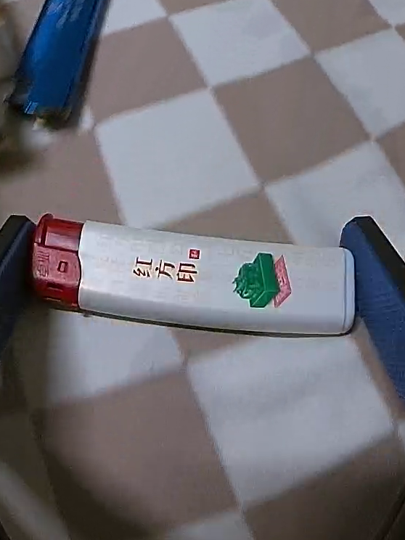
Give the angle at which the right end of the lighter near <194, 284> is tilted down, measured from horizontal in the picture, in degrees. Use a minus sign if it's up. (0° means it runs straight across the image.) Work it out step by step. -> Ends: right <359, 298>; left <30, 253>
Result: 8
